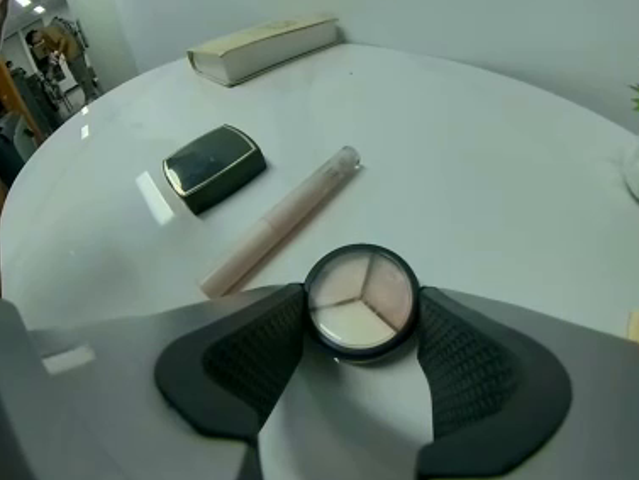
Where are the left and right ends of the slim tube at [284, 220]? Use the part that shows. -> [206, 295] and [357, 152]
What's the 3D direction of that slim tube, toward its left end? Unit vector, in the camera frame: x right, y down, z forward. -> (-0.66, 0.71, -0.25)
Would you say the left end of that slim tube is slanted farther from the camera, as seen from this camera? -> no
